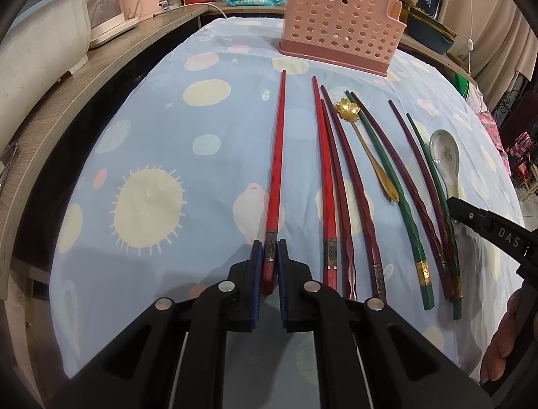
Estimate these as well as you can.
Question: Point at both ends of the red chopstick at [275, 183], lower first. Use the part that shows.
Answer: [266, 296] and [283, 70]

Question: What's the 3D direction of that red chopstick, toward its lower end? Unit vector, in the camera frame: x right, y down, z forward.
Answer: (-0.08, 0.90, -0.43)

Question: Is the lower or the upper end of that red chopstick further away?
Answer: the upper end

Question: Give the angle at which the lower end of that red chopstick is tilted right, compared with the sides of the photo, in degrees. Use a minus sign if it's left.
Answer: -4

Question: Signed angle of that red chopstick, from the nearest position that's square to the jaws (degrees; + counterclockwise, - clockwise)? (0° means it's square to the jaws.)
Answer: -6

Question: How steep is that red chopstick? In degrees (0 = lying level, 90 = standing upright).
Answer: 0 degrees

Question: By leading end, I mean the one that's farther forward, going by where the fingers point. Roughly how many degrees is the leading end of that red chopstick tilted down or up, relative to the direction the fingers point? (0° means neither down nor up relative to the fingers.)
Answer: up by 46 degrees

